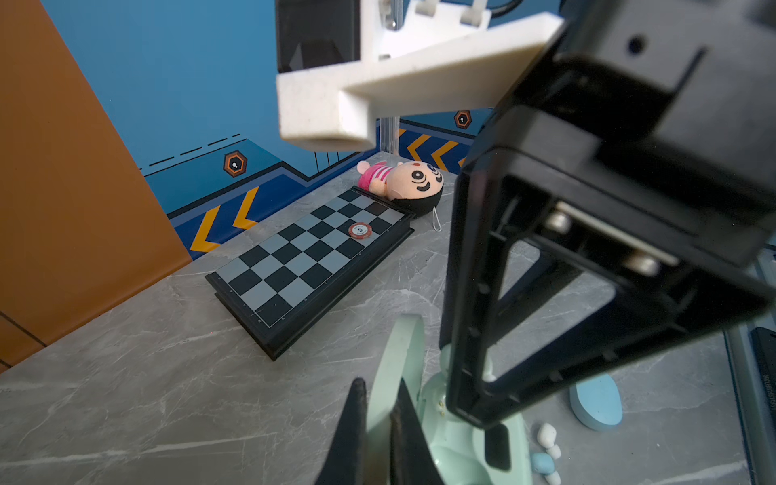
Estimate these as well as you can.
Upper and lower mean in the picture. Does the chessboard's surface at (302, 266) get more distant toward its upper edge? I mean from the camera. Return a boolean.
True

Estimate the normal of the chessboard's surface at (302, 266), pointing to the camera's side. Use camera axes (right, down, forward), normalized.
[0.01, -0.76, -0.65]

